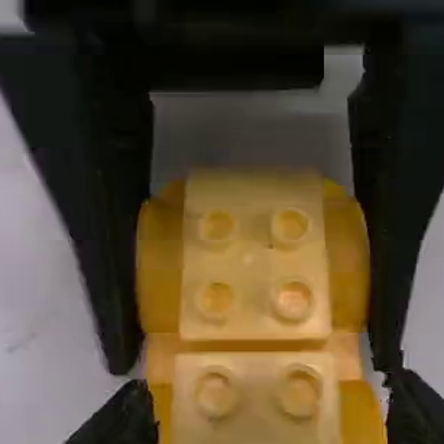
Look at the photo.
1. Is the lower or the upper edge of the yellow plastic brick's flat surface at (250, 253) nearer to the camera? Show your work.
Normal (right, down, forward): [-0.07, -0.38, -0.92]
Result: lower
